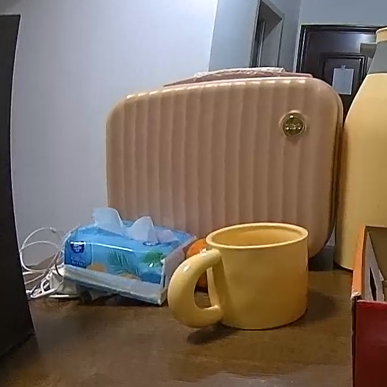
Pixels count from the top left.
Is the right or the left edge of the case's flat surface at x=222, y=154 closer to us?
Right.
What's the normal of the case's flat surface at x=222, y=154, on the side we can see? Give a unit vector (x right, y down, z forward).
x=-0.37, y=0.13, z=-0.92
